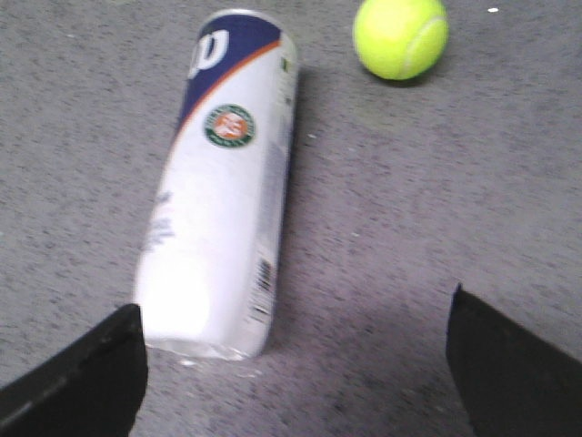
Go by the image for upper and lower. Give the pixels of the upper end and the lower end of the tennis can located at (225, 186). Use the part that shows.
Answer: (256, 12) and (193, 356)
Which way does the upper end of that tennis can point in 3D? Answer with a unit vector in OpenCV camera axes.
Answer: [0.10, -0.91, 0.40]
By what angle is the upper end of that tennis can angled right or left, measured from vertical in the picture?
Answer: 10° right.
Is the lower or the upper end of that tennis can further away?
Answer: The upper end.
